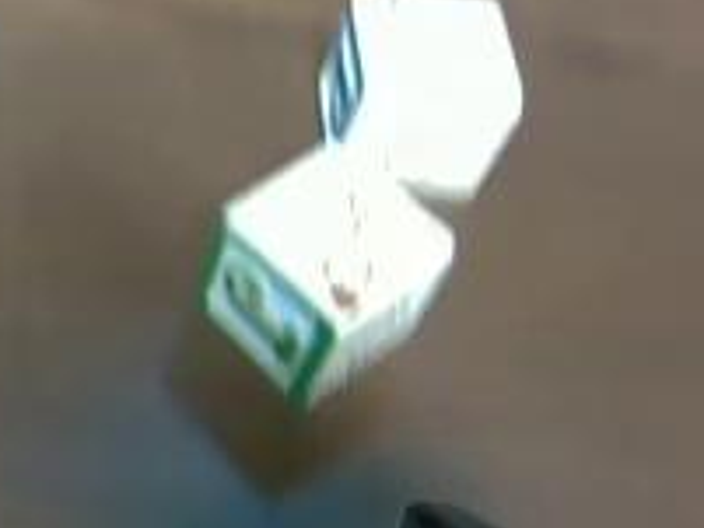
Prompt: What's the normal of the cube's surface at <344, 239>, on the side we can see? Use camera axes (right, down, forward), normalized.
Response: (0.27, -0.51, -0.82)

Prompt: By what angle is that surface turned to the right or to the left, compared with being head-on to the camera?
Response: 18° right

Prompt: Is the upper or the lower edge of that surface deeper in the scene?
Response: upper

